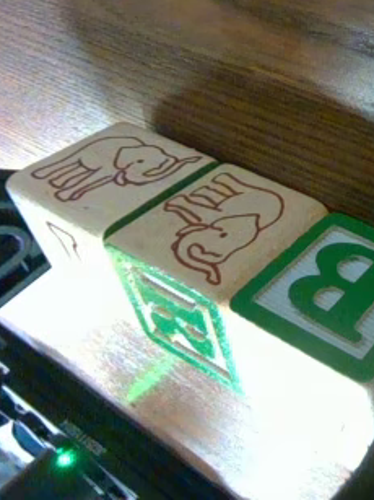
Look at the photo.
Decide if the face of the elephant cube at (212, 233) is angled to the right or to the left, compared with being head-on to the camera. to the left
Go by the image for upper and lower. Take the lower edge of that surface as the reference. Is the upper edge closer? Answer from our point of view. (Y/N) N
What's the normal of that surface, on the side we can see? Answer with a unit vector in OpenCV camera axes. [-0.25, -0.70, -0.66]
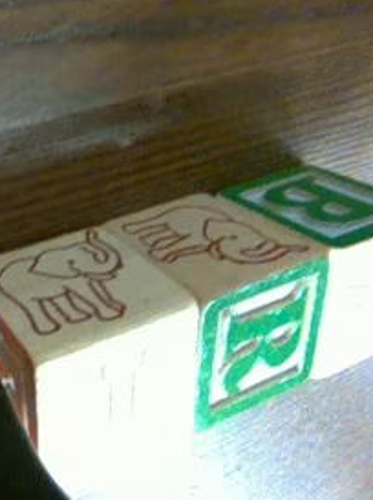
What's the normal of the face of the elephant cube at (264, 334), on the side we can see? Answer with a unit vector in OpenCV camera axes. [0.67, 0.37, -0.65]
